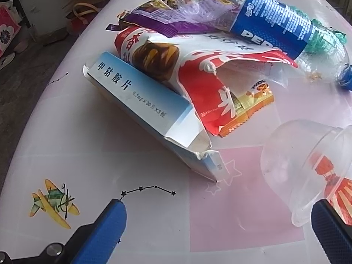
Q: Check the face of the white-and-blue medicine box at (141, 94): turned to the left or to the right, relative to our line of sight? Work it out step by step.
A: Normal (right, down, forward): [-0.40, -0.35, -0.85]
Result: left
